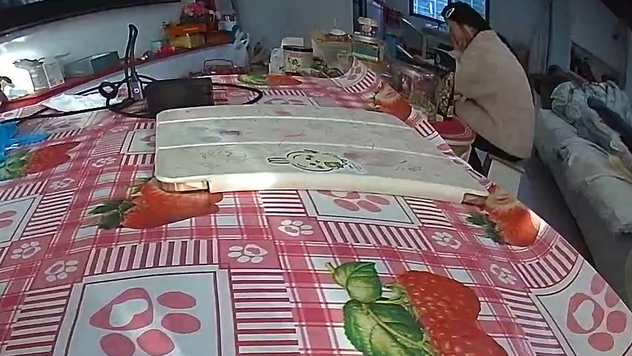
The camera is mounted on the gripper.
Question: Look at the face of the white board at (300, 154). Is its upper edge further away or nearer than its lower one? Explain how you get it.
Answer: Normal (right, down, forward): x=0.10, y=-0.91, z=-0.40
Result: further away

